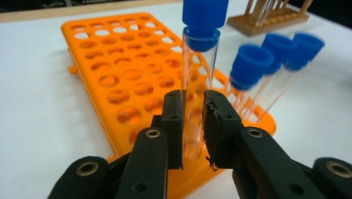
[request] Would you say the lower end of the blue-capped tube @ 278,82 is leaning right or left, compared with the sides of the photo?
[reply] left
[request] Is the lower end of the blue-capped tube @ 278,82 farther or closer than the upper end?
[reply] farther
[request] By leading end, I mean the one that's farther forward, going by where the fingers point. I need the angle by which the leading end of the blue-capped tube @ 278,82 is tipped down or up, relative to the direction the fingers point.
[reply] down by 58°
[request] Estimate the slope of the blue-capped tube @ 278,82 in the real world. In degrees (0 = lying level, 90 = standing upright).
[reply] 86°
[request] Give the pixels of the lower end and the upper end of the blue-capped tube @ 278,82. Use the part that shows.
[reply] 247,120 and 315,36
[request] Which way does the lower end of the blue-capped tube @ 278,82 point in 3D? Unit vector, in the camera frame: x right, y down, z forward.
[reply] (-0.14, 0.63, 0.76)
